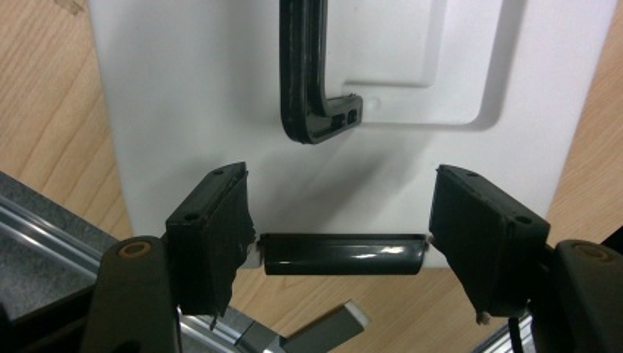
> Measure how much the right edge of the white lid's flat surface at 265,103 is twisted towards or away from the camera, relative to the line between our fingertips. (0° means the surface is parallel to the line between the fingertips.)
Away by 4°
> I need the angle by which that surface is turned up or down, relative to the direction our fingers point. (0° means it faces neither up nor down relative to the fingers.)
Down by 1°
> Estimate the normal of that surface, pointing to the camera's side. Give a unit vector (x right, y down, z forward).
(0.07, 0.32, -0.94)
